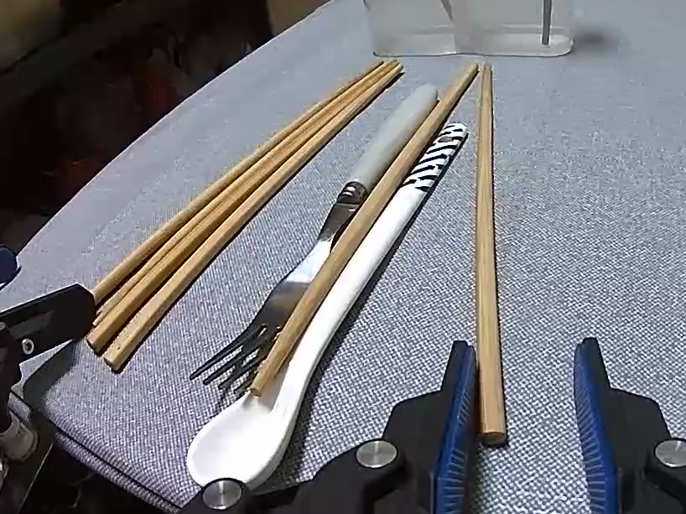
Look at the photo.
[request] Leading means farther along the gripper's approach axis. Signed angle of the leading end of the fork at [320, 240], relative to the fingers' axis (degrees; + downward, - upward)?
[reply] -29
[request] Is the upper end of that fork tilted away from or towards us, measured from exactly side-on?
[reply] Away from us
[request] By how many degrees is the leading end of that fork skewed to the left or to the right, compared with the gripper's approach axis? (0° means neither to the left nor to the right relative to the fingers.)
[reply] To the right by 15 degrees
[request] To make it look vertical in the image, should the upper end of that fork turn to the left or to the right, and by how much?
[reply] Turn it to the left by 34 degrees
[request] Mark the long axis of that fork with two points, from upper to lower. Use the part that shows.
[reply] [432, 85] and [223, 401]
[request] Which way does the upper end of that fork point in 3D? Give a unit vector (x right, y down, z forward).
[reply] x=0.44, y=-0.71, z=0.55
